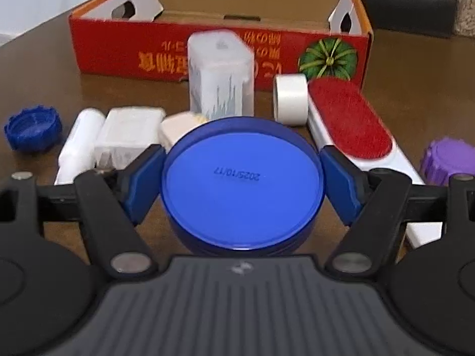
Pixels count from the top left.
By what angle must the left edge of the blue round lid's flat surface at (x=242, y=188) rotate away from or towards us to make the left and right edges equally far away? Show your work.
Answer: Normal (right, down, forward): x=-0.01, y=-0.61, z=-0.79
Result: 0 deg
